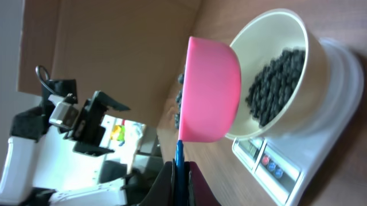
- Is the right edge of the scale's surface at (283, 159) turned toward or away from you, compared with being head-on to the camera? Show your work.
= Normal (right, down, forward): [-0.94, -0.16, -0.31]
Result: toward me
